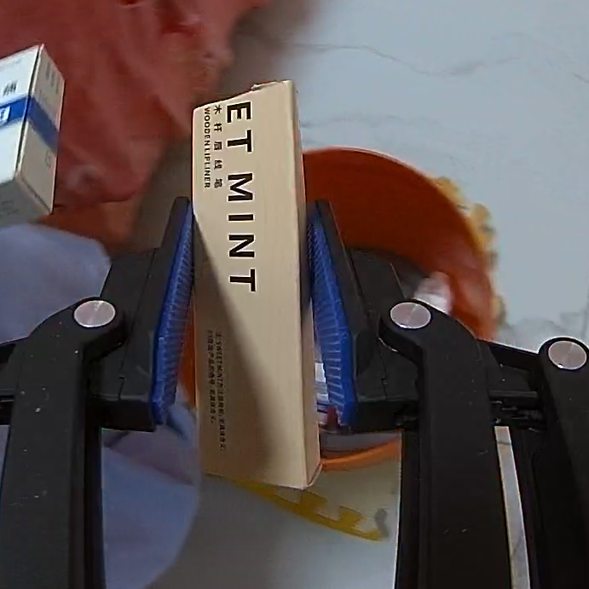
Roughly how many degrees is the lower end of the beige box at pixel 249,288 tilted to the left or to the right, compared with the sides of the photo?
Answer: 1° to the right.
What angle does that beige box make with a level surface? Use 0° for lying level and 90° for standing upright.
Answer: 15°.
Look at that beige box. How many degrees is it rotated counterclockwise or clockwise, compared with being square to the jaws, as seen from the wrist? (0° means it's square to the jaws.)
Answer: 1° counterclockwise.
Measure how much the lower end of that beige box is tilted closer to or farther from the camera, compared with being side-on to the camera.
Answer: 1° farther from the camera.
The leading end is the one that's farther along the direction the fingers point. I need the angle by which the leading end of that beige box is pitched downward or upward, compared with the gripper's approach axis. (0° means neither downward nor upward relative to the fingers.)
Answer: 54° upward.
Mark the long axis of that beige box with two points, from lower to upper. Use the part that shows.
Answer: 252,490 and 246,83
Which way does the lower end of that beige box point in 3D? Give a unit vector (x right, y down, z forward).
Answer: (0.03, 1.00, 0.03)
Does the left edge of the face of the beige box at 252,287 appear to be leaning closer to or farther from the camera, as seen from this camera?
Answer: Farther from the camera.
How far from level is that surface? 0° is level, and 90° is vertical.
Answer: 19°.
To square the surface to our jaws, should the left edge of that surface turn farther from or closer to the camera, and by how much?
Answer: Turn it 26° closer to the camera.
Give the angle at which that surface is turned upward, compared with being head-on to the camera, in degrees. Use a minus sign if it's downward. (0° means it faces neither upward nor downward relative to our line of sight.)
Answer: -1
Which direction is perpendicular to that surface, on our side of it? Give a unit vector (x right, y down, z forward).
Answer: (-0.35, 0.04, -0.93)
